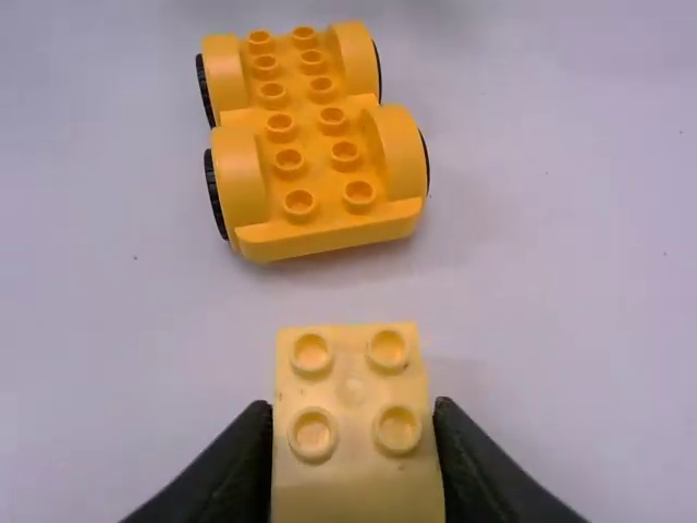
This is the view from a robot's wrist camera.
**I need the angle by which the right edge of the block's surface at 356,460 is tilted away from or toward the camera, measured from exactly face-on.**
away by 2 degrees

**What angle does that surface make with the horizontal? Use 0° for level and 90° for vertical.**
4 degrees

